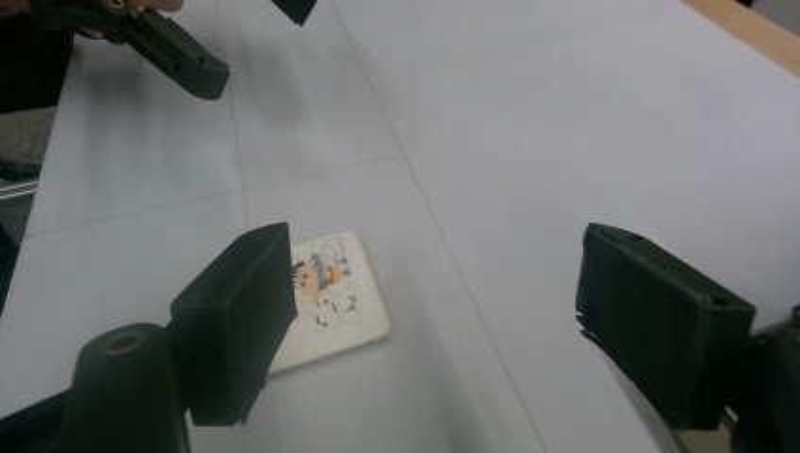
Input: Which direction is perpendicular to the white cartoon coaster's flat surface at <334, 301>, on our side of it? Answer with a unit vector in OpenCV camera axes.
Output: (0.03, -0.59, -0.80)
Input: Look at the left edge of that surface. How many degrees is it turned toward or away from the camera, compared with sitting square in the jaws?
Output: Toward by 1°.
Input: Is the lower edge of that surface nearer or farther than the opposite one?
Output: Nearer.
